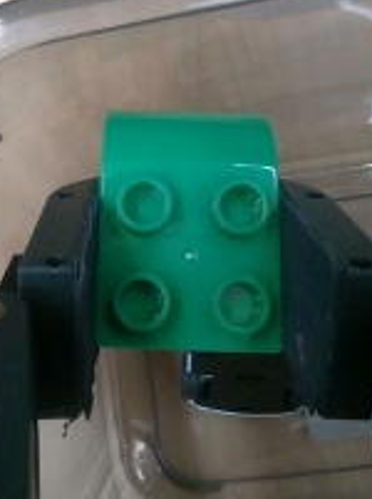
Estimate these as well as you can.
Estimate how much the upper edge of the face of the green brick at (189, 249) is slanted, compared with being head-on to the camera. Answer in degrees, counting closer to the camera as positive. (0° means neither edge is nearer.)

5

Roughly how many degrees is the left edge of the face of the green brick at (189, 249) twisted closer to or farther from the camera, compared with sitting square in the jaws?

1° farther.

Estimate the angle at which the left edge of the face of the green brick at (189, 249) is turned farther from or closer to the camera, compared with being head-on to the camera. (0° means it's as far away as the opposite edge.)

6° closer.

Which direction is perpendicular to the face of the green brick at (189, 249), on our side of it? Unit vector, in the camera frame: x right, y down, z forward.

(0.09, 0.08, -0.99)

